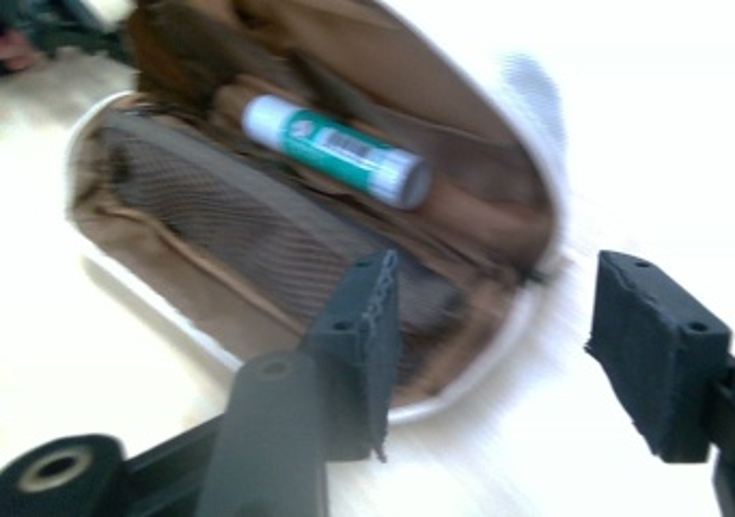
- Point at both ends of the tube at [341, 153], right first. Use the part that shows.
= [428, 191] and [244, 111]
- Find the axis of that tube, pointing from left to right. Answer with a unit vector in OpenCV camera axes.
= x=0.74, y=0.41, z=-0.54
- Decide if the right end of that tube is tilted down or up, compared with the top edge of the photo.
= Down.
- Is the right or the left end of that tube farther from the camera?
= Left.
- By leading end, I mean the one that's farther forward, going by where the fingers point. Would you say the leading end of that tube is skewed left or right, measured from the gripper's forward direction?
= Left.
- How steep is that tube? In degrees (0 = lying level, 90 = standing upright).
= 3 deg.
